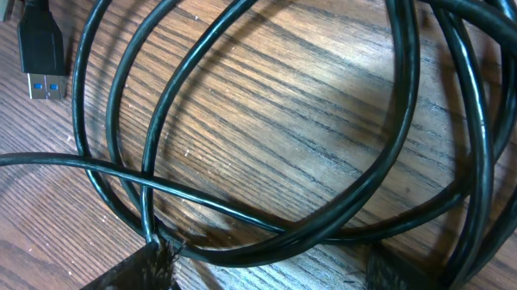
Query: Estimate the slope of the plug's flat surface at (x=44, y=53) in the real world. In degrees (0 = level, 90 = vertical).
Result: 52 degrees
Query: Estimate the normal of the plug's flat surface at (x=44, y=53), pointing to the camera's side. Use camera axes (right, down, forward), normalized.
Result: (0.45, 0.29, -0.84)
